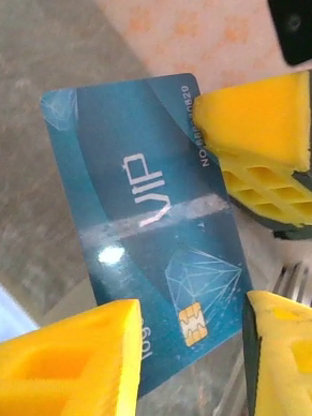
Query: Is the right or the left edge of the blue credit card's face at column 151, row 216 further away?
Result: the right edge
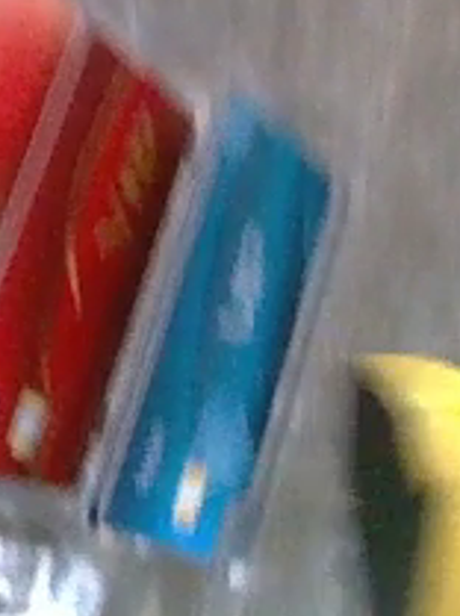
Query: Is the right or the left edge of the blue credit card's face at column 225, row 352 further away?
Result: the right edge
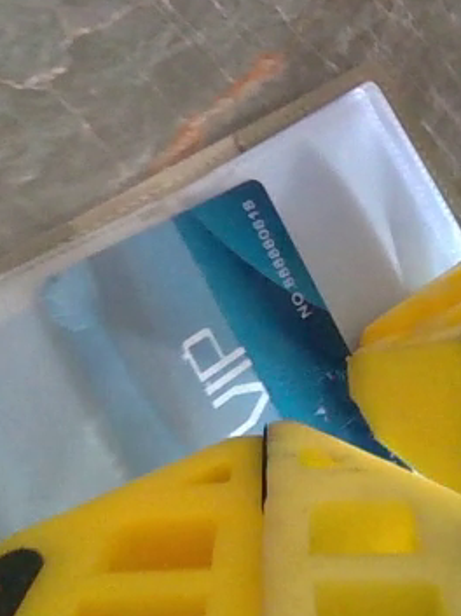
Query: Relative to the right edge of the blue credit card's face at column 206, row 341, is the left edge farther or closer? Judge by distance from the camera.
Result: closer
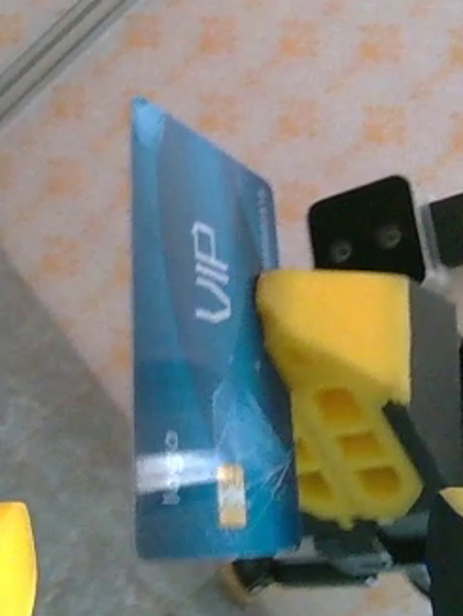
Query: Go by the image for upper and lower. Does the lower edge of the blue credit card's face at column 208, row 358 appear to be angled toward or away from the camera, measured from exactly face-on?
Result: toward the camera
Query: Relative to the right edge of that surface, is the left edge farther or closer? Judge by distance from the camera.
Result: closer
